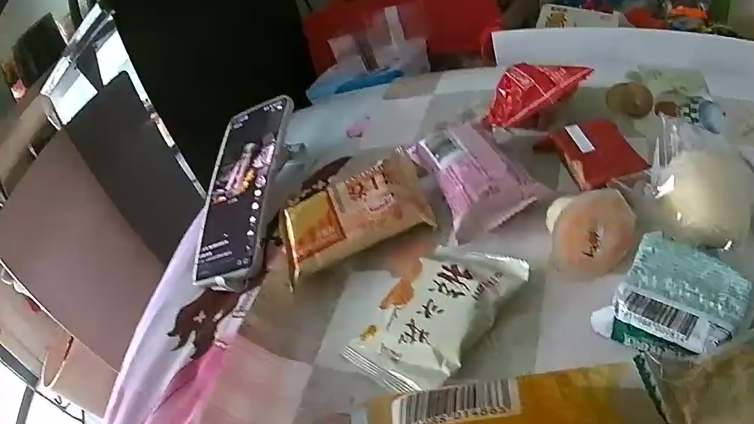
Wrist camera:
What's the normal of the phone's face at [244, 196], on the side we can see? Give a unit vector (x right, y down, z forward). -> x=-0.43, y=-0.43, z=-0.79
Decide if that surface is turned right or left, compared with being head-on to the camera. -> left
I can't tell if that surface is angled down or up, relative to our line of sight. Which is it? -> up
